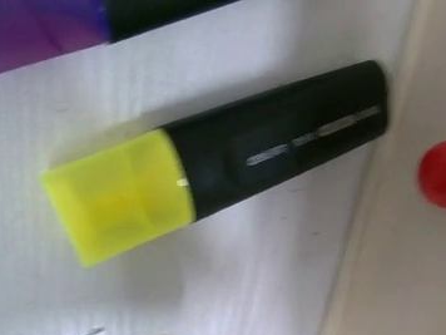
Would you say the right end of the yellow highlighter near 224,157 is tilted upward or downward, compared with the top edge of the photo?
Upward
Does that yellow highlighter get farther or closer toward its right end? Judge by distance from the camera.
Farther
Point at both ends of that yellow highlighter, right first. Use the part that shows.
389,88 and 62,226
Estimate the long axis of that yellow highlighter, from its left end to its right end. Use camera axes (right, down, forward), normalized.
(0.86, -0.37, 0.35)
